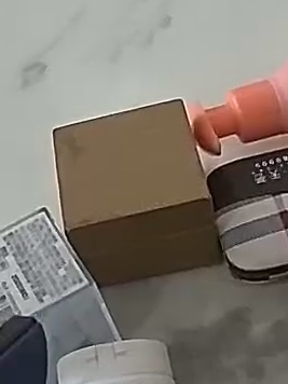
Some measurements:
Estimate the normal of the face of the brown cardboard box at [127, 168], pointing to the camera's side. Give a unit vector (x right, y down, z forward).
(-0.16, -0.63, -0.76)
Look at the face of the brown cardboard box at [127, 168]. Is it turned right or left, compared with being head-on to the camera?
left
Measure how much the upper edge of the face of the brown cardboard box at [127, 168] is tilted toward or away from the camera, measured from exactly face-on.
41° away from the camera
